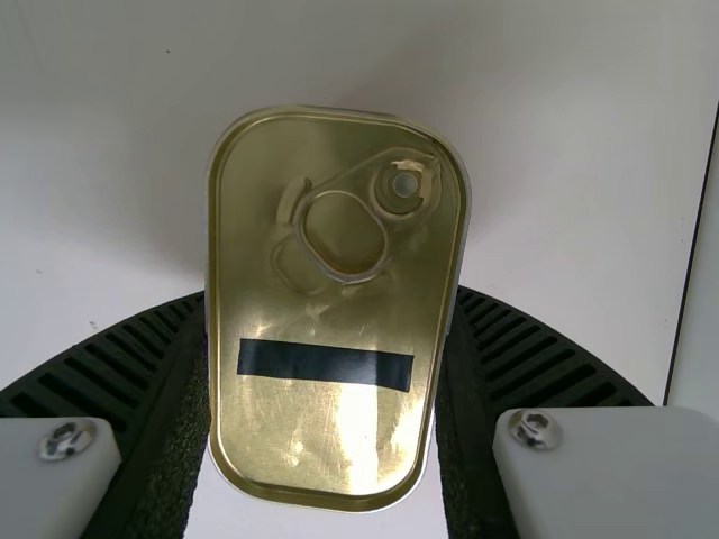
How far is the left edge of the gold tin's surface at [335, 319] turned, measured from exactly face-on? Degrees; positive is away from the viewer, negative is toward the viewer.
4
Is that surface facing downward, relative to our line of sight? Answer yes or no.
Yes.
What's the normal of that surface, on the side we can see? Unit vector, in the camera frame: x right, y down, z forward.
x=-0.02, y=0.20, z=-0.98
